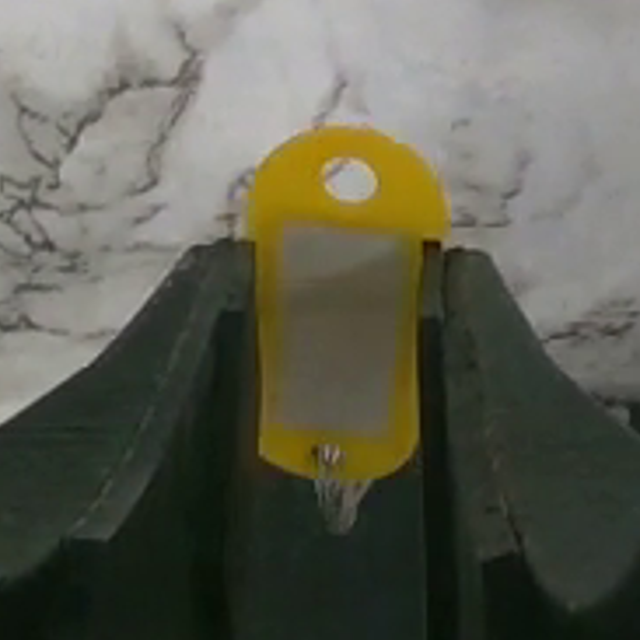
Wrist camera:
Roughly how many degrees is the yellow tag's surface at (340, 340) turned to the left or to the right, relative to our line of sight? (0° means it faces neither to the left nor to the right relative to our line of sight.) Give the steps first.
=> Normal (right, down, forward): [-0.06, 0.57, -0.82]
Result: 3 degrees to the left.
